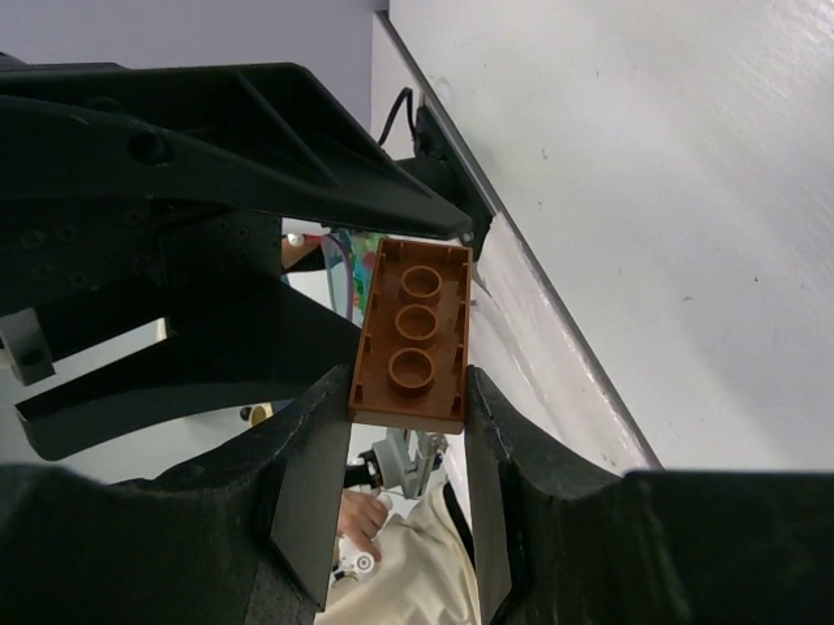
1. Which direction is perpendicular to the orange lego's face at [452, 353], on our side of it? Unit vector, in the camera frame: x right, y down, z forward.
(0.08, -0.59, -0.80)
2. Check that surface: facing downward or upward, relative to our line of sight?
Upward.
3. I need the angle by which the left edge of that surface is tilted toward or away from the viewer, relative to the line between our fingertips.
6 degrees toward the viewer.
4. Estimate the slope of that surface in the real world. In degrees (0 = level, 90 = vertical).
89 degrees.
